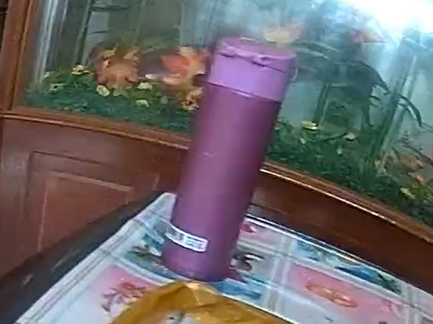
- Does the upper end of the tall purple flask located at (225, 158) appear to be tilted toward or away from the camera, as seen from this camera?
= Toward.
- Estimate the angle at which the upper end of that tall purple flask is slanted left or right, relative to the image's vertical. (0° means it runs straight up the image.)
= 16° right.
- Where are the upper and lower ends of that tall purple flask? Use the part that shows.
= (260, 41) and (191, 278)
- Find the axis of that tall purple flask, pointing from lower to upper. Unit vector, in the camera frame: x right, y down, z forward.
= [0.27, -0.95, -0.15]
